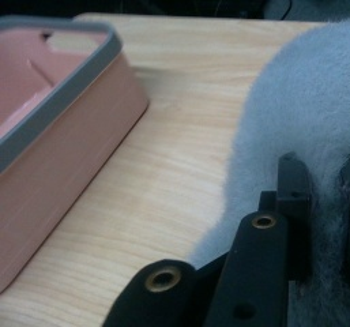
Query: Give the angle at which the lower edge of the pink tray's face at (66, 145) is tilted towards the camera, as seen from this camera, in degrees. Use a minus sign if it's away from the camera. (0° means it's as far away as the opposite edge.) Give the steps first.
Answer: Normal (right, down, forward): [0.84, 0.23, -0.50]
Result: -16
